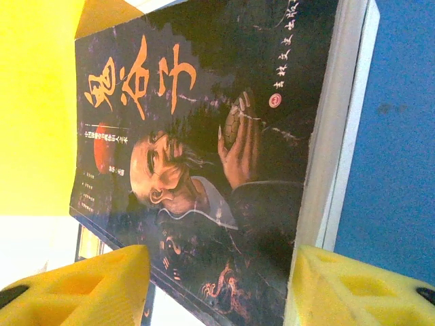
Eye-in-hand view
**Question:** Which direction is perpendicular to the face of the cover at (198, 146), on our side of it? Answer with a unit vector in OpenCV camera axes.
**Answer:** [-0.69, 0.01, -0.72]

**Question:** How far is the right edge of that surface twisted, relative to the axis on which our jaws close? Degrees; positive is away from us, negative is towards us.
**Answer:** -44

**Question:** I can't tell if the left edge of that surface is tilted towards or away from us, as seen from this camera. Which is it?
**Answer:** away

